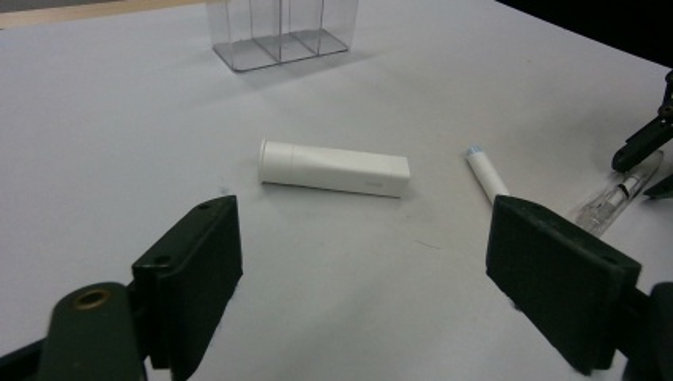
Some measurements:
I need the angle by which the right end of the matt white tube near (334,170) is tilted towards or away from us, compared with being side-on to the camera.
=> away from us by 5°
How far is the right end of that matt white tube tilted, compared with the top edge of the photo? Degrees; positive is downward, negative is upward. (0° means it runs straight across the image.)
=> 7
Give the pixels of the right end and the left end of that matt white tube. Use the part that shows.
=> (410,179) and (258,161)
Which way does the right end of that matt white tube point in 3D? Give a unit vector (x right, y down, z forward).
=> [0.99, 0.11, 0.10]
